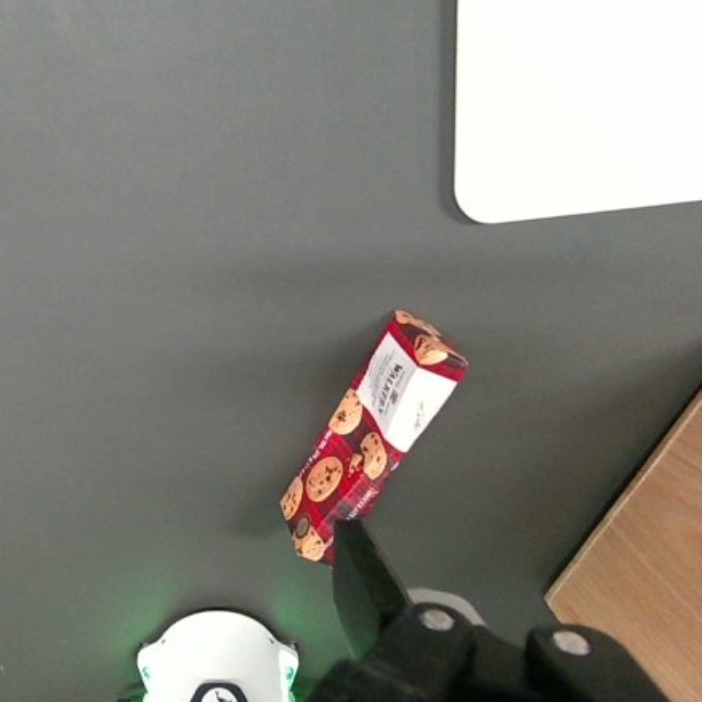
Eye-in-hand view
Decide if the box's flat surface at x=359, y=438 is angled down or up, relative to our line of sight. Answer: up
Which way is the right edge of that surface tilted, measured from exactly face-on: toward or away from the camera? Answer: toward
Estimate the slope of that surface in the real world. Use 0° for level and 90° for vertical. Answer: 79°
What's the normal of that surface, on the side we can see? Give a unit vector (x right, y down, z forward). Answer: x=-0.81, y=-0.29, z=-0.51
